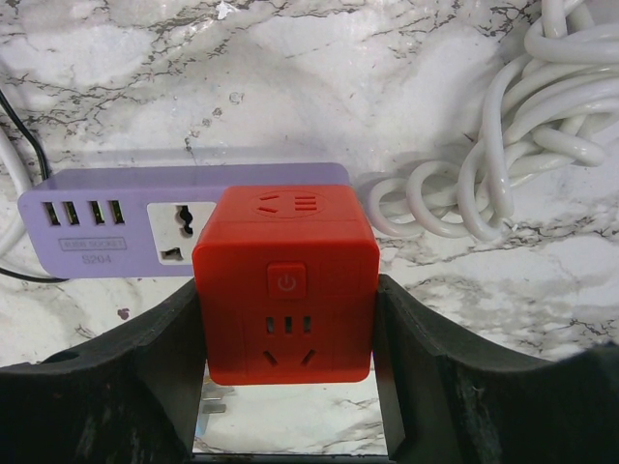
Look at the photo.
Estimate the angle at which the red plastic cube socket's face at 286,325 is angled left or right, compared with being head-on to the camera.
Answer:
0°.
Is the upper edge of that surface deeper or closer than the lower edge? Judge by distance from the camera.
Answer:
Closer.
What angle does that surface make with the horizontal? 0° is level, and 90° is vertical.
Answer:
4°.
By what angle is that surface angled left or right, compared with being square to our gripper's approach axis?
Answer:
Right by 4°.
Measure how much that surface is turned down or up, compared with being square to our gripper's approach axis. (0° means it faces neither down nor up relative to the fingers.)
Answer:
Up by 27°.
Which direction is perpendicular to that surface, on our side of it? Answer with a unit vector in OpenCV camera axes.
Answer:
x=0.05, y=0.38, z=-0.92
